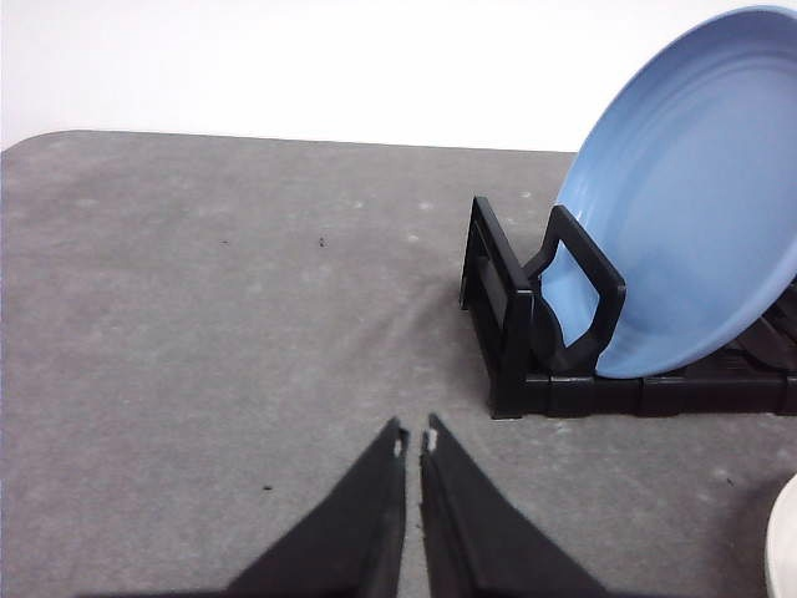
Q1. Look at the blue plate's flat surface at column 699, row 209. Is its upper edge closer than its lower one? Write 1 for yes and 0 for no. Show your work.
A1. Normal (right, down, forward): [-0.94, -0.26, -0.23]
Result: 0

